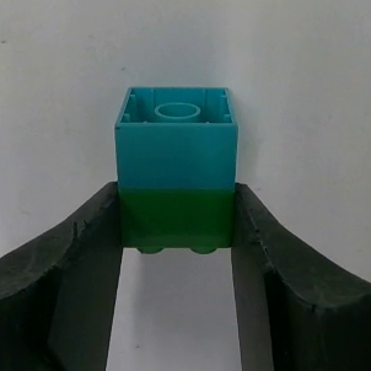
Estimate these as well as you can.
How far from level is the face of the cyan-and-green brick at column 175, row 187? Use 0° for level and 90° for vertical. 1°.
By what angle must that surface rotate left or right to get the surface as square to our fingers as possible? Turn it left by 2°.
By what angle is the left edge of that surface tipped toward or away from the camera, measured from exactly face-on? Away from the camera by 1°.
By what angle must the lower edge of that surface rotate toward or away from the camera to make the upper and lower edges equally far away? Turn it toward the camera by 28°.
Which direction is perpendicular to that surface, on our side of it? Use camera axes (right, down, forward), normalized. x=0.00, y=0.47, z=-0.89
